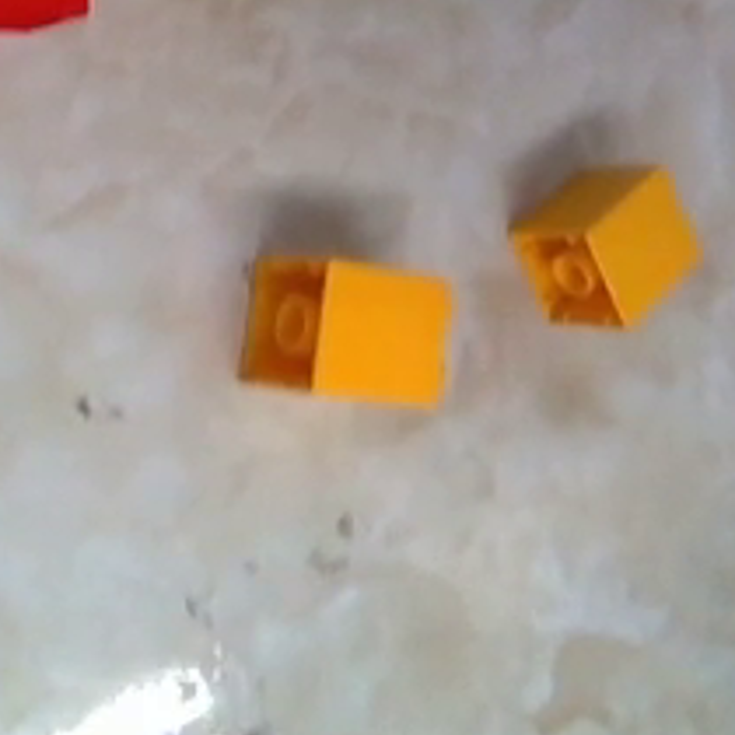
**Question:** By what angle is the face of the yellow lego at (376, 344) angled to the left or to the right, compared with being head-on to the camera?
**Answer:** 39° right

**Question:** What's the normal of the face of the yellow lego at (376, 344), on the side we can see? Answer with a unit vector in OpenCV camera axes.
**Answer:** x=0.62, y=0.09, z=-0.78

